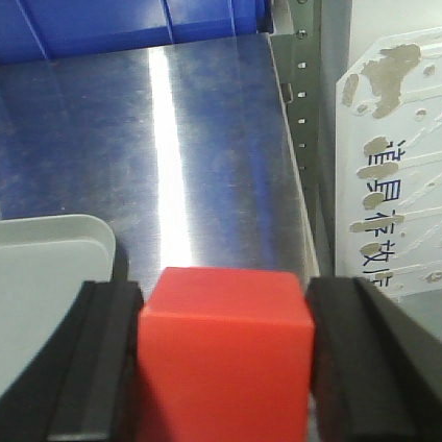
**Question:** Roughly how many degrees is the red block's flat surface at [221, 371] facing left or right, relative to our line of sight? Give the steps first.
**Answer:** Normal (right, down, forward): [0.02, 0.24, -0.97]
Result: 1° right

